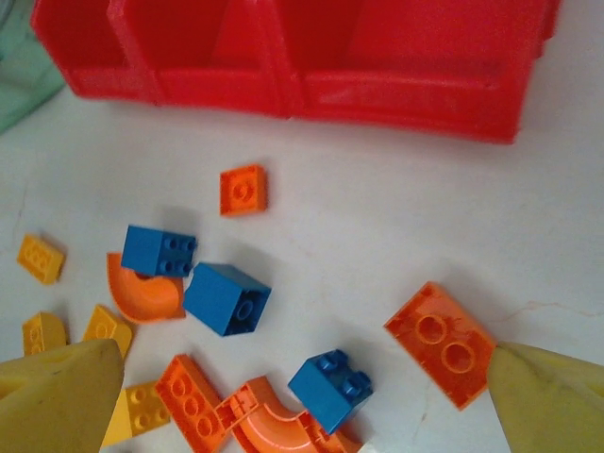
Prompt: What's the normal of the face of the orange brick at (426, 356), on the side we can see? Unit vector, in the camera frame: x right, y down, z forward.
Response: (-0.45, -0.20, -0.87)

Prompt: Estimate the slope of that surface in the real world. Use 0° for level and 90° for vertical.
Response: 3 deg

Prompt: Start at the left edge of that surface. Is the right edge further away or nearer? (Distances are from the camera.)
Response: nearer

